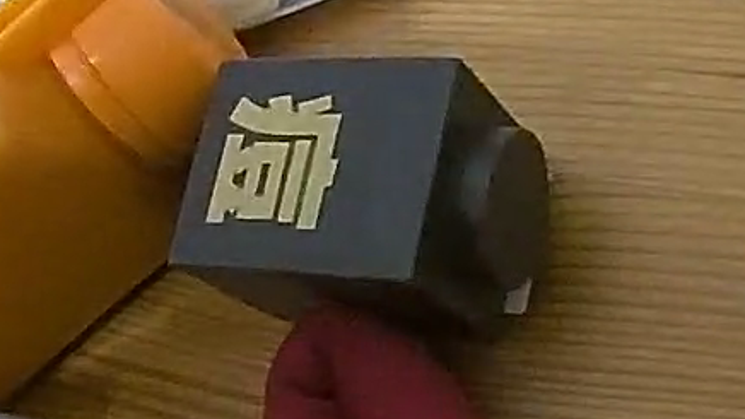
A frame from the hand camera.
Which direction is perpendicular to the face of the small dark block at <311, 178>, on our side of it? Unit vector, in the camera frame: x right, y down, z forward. [-0.39, -0.36, -0.85]
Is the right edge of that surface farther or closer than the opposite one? closer
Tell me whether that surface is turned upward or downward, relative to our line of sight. up
